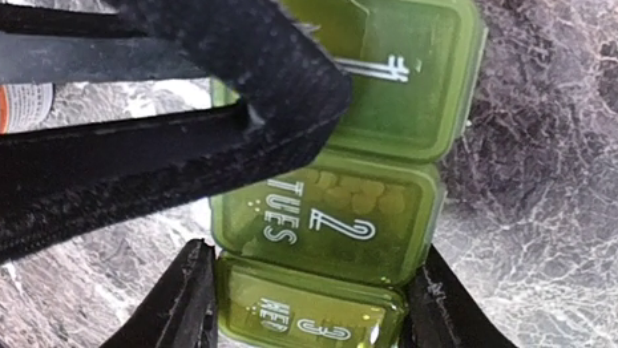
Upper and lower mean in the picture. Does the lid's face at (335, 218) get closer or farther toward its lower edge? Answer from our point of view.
farther
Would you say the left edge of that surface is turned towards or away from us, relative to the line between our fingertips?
away
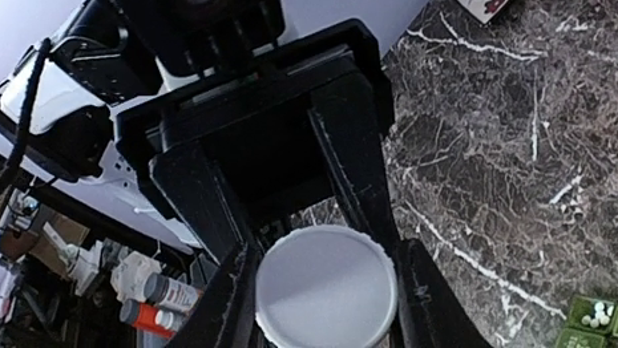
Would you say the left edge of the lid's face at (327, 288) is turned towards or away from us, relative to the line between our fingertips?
away
